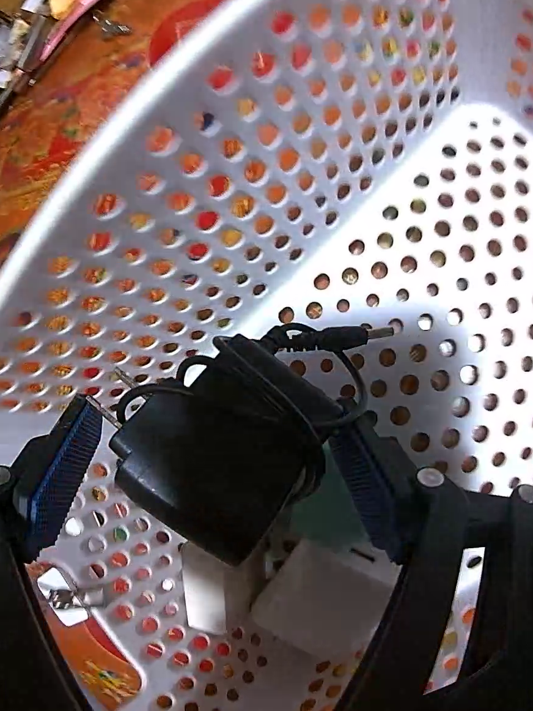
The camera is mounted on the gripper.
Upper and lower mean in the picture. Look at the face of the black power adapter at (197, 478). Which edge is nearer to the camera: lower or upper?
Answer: lower
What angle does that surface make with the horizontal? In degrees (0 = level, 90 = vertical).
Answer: 49°
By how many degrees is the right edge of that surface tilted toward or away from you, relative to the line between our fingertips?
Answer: 8° away
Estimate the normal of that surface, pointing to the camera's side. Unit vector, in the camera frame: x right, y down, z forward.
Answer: [0.26, -0.56, -0.79]
